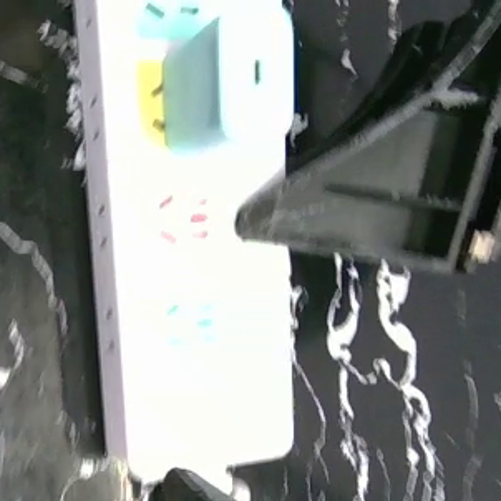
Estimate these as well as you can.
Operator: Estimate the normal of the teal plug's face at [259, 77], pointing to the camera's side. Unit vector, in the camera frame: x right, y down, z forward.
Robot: (0.47, -0.05, -0.88)
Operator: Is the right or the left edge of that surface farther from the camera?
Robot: right
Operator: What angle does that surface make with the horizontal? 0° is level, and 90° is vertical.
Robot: 13 deg
